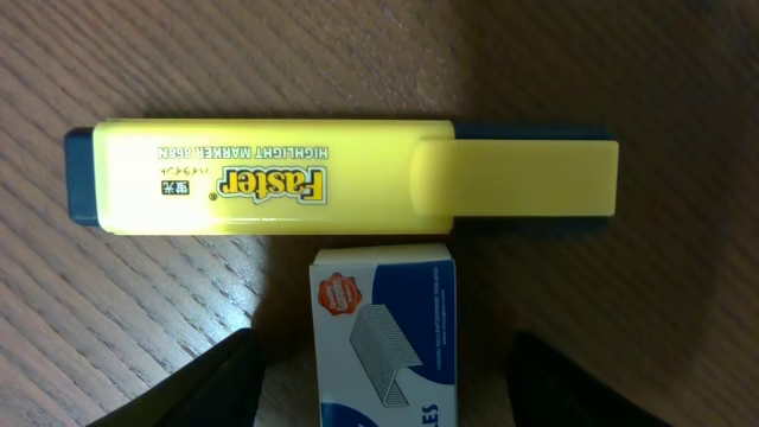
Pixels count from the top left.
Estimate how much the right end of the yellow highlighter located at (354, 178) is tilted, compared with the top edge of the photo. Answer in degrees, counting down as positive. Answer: 0
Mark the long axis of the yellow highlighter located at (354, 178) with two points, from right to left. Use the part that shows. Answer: (616, 177) and (66, 180)
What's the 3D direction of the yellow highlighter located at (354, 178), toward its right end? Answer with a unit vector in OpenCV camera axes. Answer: (1.00, 0.00, -0.05)
